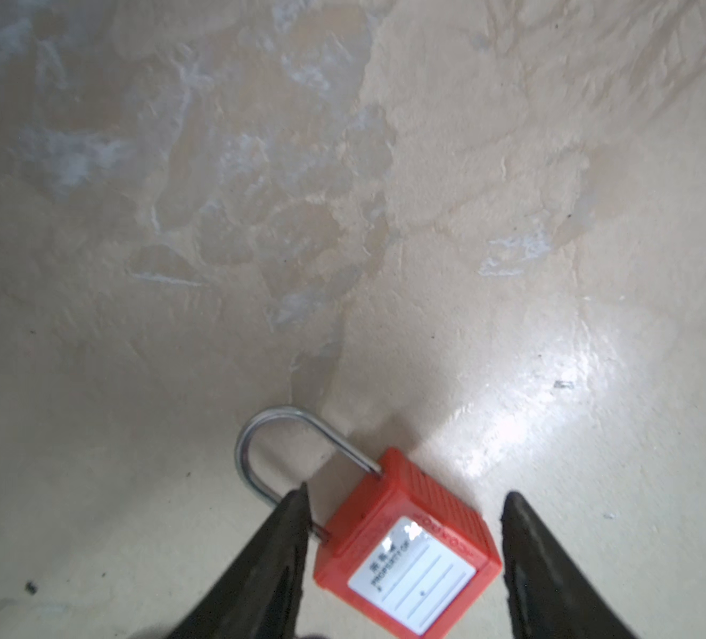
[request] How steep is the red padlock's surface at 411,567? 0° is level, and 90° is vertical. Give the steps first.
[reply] Normal (right, down, forward): [-0.06, 0.17, -0.98]
Up: [-0.06, 0.19, -0.98]
Result: 1°
